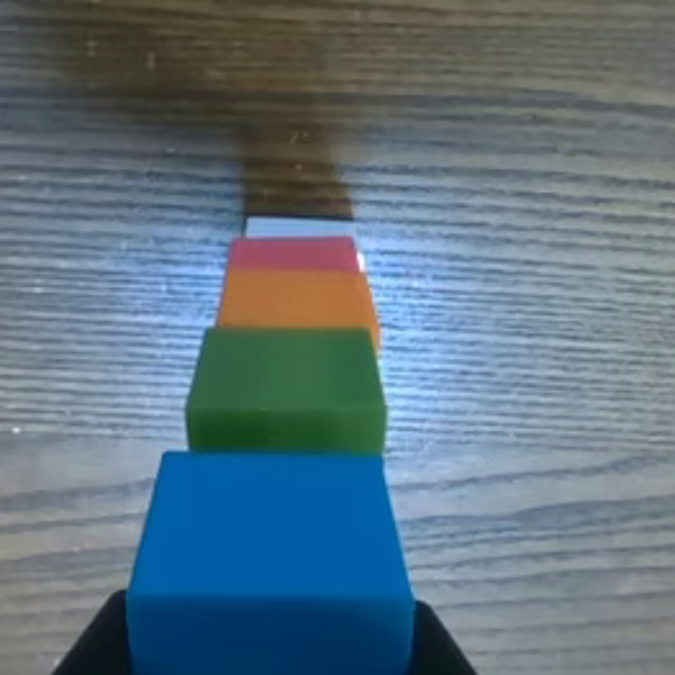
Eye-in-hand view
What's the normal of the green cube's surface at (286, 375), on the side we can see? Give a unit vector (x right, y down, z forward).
(0.01, -0.87, -0.49)
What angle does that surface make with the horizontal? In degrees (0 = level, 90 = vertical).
83°
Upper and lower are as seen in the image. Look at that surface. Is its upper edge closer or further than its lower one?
Further
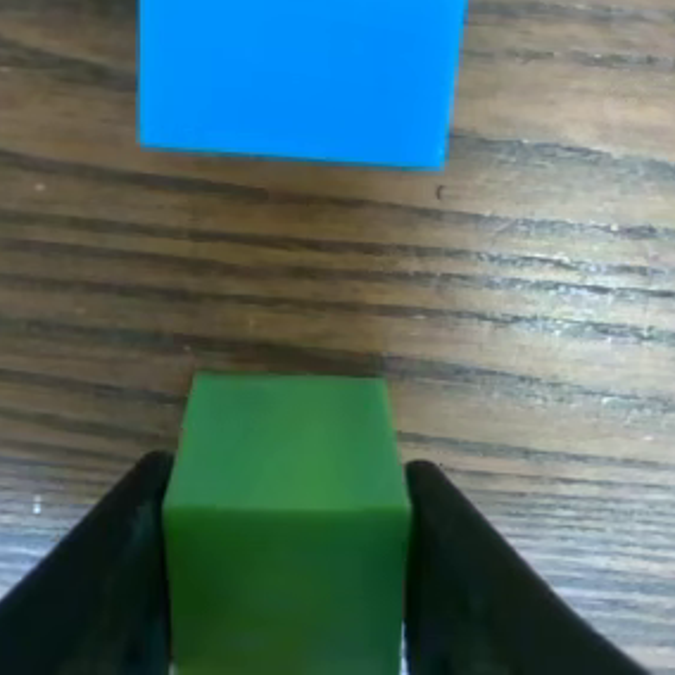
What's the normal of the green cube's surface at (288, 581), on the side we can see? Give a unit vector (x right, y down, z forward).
(0.07, 0.37, -0.92)
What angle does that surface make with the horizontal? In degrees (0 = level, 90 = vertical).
5°
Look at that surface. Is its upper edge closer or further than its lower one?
Closer
